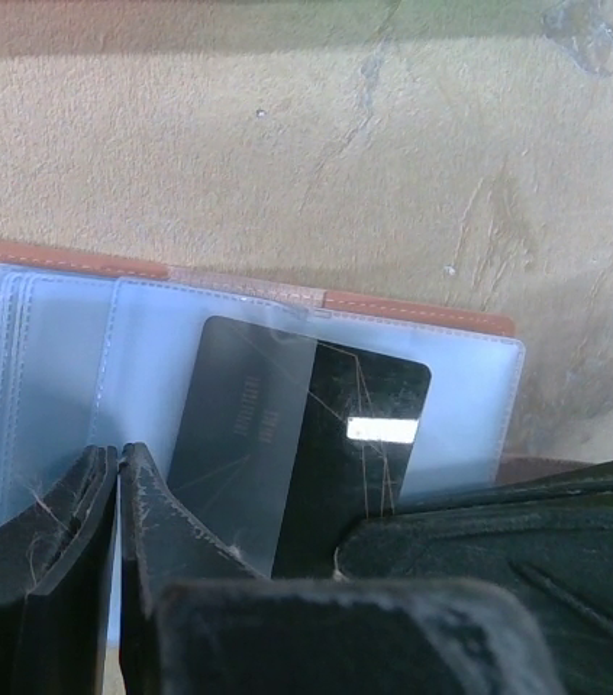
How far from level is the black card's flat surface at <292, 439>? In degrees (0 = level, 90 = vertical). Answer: 22°
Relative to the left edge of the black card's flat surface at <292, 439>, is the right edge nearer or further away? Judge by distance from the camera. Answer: further away
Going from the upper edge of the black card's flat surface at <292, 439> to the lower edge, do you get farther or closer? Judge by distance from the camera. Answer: farther
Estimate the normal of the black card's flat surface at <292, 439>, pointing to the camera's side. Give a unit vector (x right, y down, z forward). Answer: [0.21, 0.09, -0.97]
